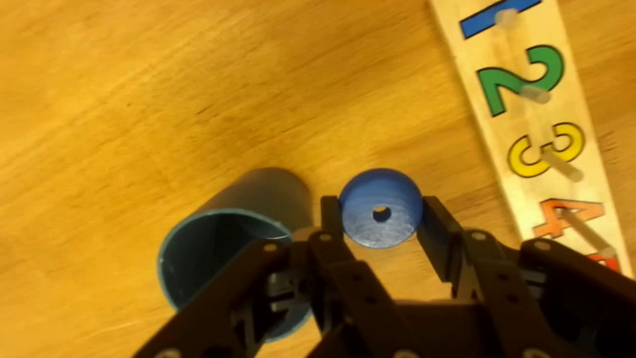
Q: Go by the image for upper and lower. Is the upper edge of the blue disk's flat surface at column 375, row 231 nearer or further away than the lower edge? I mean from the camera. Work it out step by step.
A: Normal (right, down, forward): (-0.05, 0.23, -0.97)
Result: nearer
